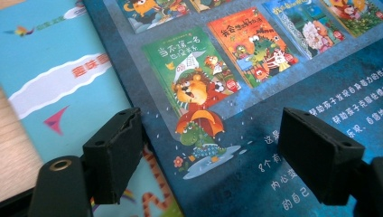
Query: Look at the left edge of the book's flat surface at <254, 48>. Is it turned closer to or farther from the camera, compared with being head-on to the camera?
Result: Closer to the camera.
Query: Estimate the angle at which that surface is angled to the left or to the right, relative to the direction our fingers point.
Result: To the right by 6 deg.
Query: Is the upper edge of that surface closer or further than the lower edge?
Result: Further.
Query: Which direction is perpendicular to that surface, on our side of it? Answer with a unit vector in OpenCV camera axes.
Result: (0.08, -0.34, -0.94)
